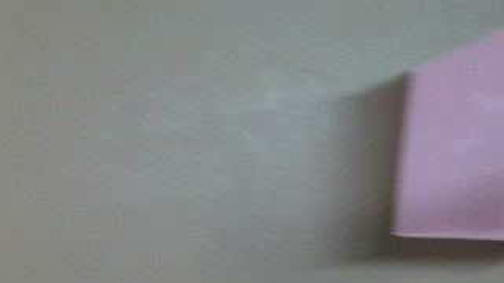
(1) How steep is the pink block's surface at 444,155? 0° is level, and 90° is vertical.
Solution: 89 deg
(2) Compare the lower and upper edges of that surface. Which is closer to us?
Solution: lower
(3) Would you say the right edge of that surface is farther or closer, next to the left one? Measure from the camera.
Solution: closer
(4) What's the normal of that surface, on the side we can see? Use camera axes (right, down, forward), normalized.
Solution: (-0.95, -0.08, -0.30)
